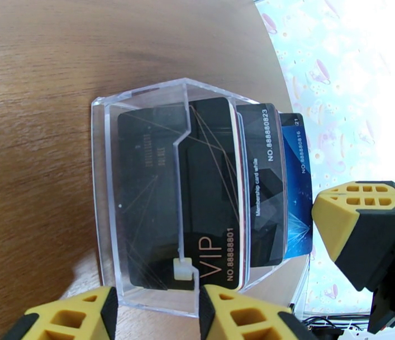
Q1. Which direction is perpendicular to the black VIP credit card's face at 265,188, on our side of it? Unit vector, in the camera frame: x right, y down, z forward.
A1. [0.20, -0.01, -0.98]

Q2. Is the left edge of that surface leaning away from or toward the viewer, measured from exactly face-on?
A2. toward

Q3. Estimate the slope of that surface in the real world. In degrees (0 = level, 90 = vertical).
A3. 43°

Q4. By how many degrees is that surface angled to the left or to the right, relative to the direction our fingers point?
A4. right by 3°

